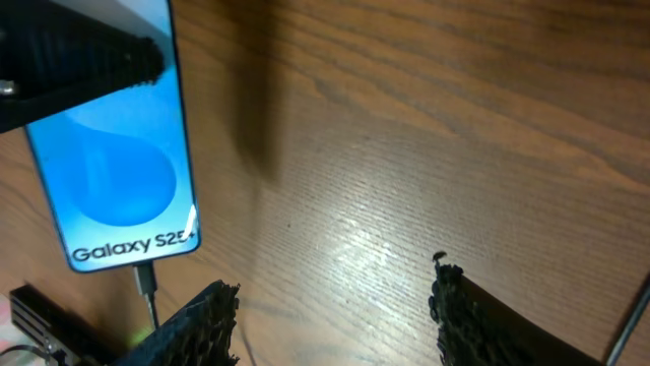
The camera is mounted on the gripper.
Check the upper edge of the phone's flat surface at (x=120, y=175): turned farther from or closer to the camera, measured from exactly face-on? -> closer to the camera
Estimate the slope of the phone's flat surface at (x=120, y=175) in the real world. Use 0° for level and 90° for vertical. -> 49°
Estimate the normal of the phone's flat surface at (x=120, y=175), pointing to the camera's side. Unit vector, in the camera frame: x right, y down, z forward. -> (0.41, 0.38, -0.83)
